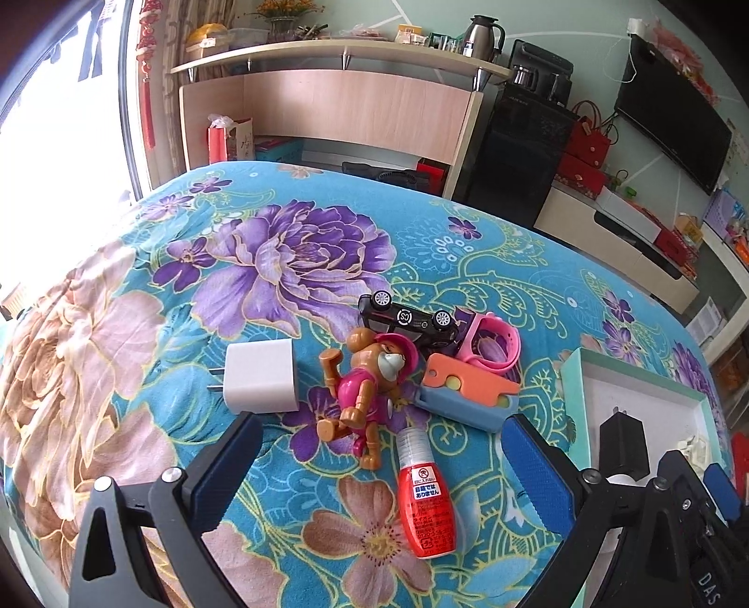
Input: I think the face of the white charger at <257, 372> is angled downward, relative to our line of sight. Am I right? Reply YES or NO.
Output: NO
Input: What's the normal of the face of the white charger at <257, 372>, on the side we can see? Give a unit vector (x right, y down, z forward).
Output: [0.12, -0.68, -0.73]
